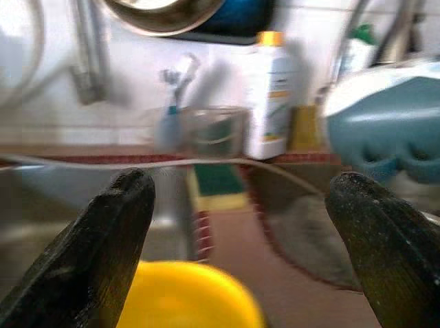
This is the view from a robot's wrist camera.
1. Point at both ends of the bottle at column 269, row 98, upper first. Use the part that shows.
column 269, row 31 and column 268, row 159
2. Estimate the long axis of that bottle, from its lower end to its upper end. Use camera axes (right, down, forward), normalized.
x=-0.05, y=-0.94, z=-0.35
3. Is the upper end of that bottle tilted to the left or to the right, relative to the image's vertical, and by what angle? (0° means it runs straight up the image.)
0 deg
